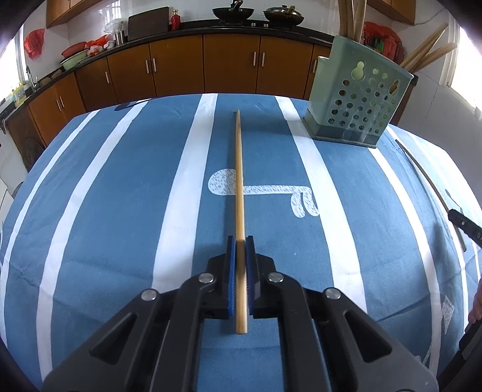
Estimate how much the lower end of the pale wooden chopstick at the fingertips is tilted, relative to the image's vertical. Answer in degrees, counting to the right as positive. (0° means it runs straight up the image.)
1
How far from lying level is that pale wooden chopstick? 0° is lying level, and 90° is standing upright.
3°
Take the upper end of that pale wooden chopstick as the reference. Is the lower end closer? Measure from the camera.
Yes
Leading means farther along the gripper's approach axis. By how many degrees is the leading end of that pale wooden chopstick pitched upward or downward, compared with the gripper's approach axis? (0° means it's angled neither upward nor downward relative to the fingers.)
Up by 35°
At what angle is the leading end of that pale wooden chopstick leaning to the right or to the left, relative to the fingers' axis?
Left by 1°
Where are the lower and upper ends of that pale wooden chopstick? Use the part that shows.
x=242, y=333 and x=238, y=109
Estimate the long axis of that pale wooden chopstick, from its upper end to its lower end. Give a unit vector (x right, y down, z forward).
(0.02, 0.76, -0.65)
